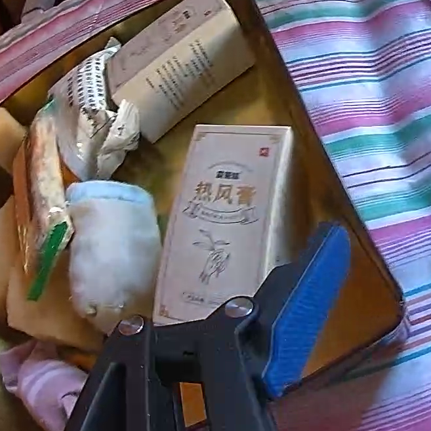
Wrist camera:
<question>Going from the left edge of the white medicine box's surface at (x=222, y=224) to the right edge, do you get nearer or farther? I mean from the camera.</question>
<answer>Nearer</answer>
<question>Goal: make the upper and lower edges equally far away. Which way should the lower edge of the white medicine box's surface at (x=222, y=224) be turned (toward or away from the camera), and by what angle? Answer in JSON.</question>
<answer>{"turn": "away", "degrees": 22}</answer>
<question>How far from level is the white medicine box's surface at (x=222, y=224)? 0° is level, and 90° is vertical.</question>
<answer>3°</answer>
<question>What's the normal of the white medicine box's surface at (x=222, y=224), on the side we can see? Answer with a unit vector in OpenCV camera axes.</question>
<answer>[-0.39, -0.36, -0.85]</answer>
